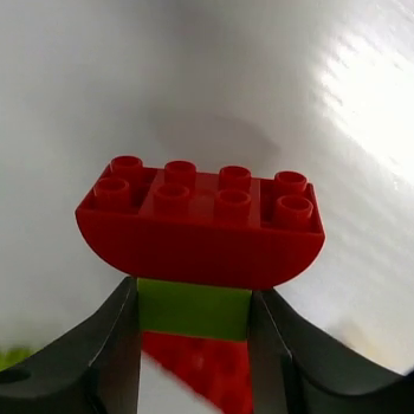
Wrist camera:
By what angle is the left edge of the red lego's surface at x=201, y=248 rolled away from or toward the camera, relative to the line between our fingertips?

7 deg away

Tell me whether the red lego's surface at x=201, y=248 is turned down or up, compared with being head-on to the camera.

down

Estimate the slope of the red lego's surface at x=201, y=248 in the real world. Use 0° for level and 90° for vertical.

13 deg

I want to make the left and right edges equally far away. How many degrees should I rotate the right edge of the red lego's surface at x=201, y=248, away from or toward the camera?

turn it 8 deg away from the camera

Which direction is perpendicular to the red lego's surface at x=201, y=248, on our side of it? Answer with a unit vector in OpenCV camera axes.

[-0.10, 0.54, -0.83]

